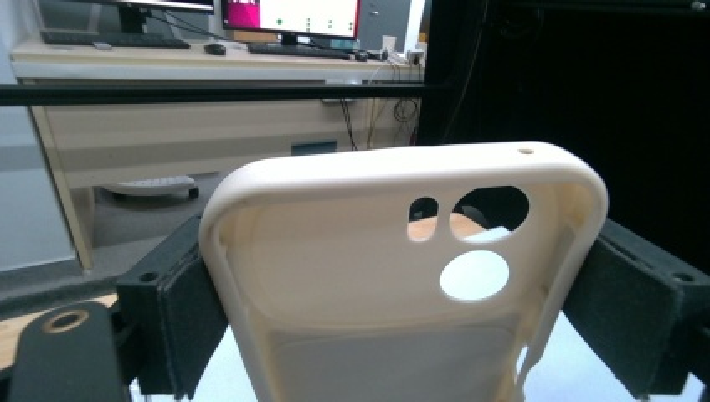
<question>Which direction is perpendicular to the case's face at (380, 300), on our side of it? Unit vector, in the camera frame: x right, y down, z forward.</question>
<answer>(0.09, 0.44, -0.89)</answer>
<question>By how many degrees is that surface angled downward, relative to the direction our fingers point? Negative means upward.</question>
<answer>9</answer>
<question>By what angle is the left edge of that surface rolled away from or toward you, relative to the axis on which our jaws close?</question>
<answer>5° toward.</answer>
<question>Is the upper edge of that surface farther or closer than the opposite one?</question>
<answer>Closer.</answer>
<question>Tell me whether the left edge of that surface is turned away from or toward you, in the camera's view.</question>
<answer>Toward.</answer>
